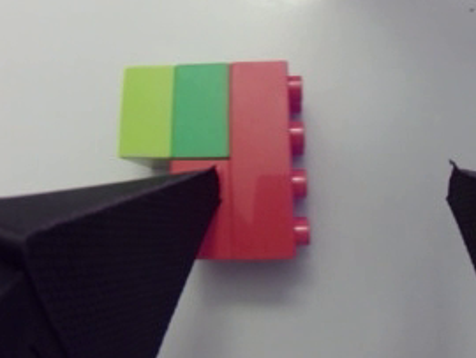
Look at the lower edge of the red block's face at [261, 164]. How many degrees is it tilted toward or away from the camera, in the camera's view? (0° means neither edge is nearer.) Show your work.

Normal (right, down, forward): x=-0.11, y=-0.05, z=-0.99
Result: Toward by 5°

